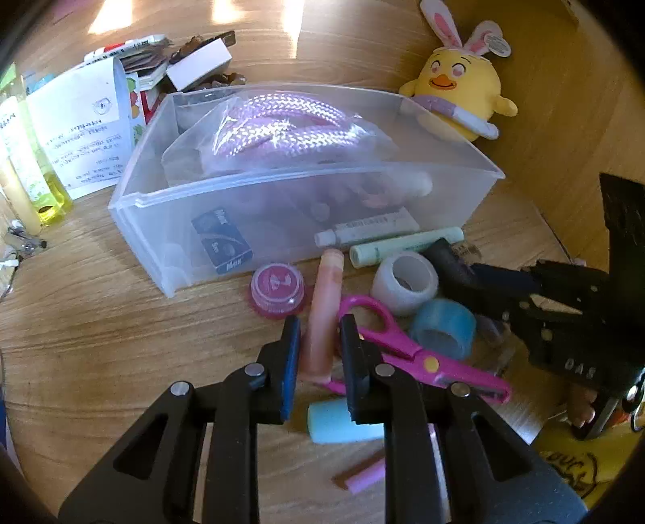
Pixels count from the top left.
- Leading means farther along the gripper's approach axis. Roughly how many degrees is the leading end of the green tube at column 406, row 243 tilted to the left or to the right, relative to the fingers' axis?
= 68° to the right
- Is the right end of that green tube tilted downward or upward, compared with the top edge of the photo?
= Upward
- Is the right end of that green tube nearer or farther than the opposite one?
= Farther
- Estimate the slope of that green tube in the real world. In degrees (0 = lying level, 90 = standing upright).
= 0°
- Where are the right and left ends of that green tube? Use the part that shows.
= column 462, row 228 and column 350, row 258
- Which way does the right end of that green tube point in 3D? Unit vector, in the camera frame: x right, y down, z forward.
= (0.92, -0.23, 0.32)
